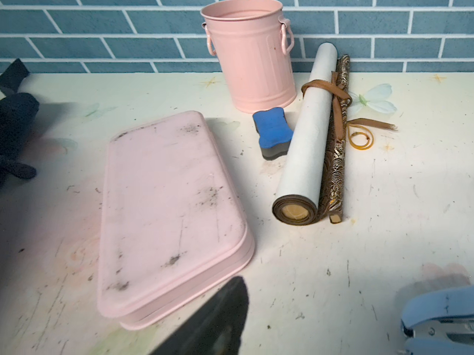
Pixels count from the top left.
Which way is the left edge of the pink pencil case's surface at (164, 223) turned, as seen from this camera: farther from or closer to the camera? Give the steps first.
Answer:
Normal (right, down, forward): x=-0.30, y=-0.68, z=-0.67
Result: Farther from the camera
